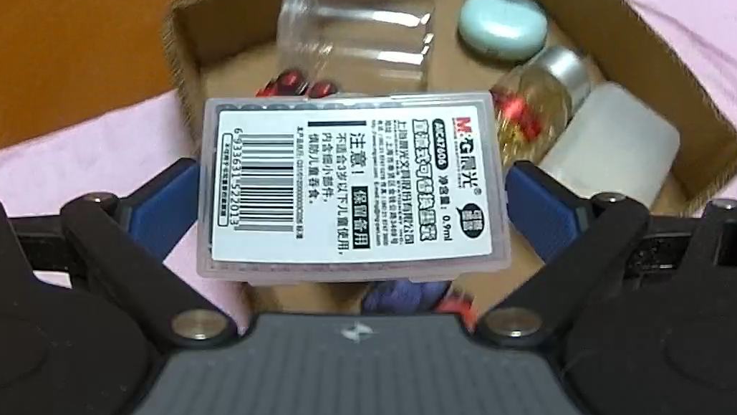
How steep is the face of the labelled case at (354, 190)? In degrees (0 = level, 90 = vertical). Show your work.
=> Normal (right, down, forward): (0.02, -0.20, -0.98)
Up: (-0.03, -0.38, -0.92)
Result: 11 deg
